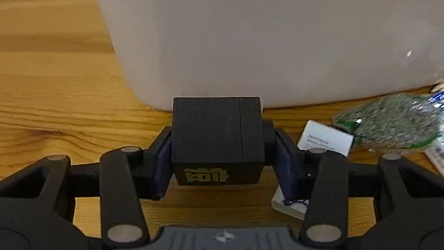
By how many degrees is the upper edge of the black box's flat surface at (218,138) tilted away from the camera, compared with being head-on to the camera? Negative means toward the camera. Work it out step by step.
Normal (right, down, forward): x=0.03, y=-0.60, z=-0.80
Result: 35
